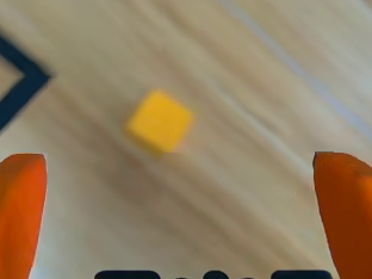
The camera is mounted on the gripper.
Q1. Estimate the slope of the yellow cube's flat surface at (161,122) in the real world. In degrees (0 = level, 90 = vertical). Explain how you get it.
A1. Normal (right, down, forward): [0.22, -0.17, -0.96]
Up: [0.26, -0.13, -0.96]
Result: 3°.

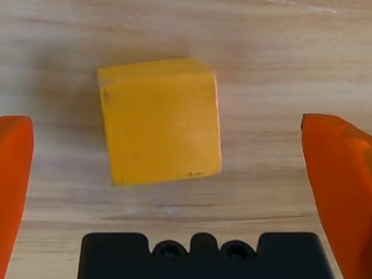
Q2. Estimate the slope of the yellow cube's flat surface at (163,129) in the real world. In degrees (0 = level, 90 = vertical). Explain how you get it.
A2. Normal (right, down, forward): [0.16, 0.32, -0.93]
Up: [0.20, 0.32, -0.93]
Result: 2°.

